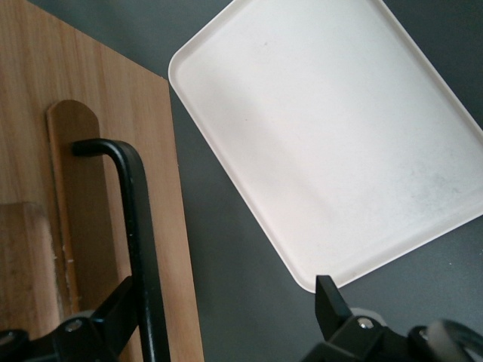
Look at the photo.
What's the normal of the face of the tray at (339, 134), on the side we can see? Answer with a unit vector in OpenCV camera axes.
x=-0.30, y=0.06, z=-0.95

